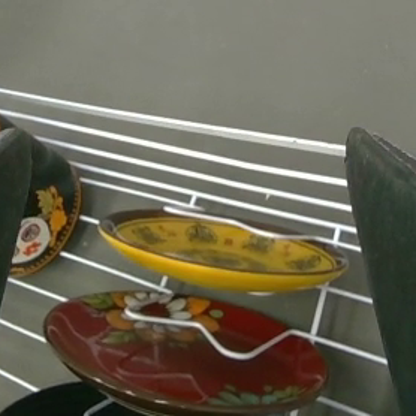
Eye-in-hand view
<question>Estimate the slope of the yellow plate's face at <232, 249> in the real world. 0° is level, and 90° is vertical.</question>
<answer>55°</answer>
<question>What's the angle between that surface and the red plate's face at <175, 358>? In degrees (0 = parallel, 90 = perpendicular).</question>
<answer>9°</answer>
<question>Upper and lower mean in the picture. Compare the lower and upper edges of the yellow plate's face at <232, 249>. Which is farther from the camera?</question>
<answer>upper</answer>
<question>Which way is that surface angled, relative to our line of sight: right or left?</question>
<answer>right</answer>
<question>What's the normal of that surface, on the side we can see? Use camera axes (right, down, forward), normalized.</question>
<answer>[0.11, -0.95, -0.31]</answer>
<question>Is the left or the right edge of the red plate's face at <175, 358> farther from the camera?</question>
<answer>right</answer>
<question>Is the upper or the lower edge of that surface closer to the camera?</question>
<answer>lower</answer>
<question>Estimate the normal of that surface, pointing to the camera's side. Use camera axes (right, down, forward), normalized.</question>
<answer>[0.18, -0.97, -0.17]</answer>
